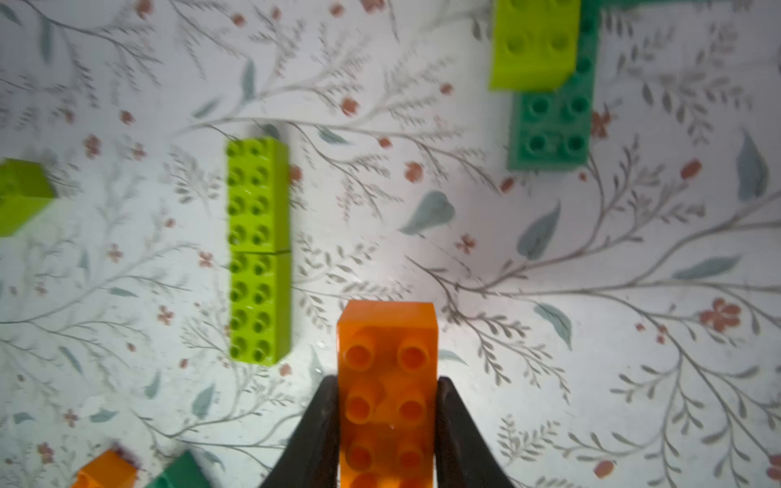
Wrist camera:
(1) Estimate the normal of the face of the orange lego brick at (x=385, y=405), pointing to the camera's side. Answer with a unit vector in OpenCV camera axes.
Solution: x=0.03, y=0.10, z=-0.99
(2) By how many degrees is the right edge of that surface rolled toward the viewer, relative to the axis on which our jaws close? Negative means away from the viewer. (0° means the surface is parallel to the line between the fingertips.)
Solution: -1
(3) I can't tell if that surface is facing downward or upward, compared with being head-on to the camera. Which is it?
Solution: downward
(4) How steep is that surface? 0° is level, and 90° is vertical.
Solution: 13 degrees
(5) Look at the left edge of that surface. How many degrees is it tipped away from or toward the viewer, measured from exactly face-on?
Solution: 1 degree toward the viewer
